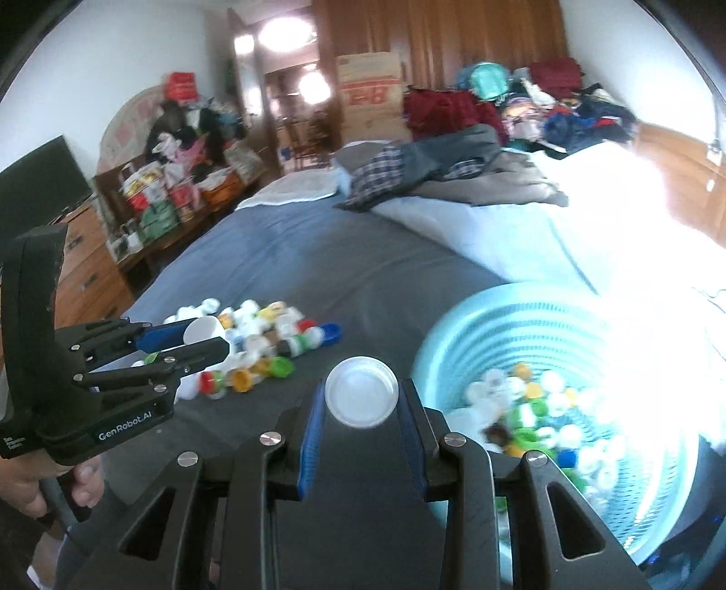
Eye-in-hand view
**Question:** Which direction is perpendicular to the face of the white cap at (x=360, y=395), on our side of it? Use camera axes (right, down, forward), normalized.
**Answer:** (-0.06, -0.51, -0.86)

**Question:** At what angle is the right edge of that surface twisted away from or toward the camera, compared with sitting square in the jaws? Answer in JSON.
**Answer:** {"direction": "toward", "degrees": 5}

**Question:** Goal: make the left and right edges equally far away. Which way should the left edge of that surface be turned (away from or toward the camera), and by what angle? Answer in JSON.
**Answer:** {"turn": "toward", "degrees": 4}

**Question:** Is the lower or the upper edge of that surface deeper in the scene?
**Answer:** Upper.

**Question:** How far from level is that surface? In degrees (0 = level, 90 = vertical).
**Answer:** 23 degrees.

